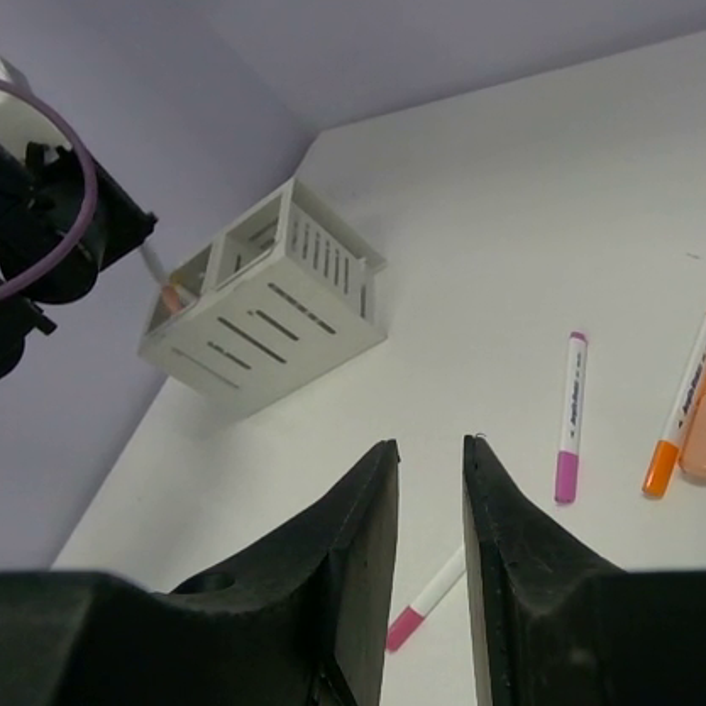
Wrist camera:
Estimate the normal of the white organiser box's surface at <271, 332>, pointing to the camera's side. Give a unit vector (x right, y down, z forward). (0.00, 0.74, -0.67)
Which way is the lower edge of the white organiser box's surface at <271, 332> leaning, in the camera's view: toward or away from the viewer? Away.
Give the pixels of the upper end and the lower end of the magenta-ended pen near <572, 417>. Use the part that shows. <579, 332> and <564, 504>
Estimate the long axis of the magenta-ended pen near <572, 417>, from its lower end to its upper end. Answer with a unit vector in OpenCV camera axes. (0.25, -0.81, 0.53)
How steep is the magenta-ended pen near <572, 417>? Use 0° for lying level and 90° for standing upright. 2 deg.
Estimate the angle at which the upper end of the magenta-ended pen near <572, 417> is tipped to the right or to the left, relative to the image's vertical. 5 deg right.
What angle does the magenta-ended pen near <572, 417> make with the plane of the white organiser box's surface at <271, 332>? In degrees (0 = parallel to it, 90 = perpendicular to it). 73 deg.
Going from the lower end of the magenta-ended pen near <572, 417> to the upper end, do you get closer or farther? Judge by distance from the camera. Farther.
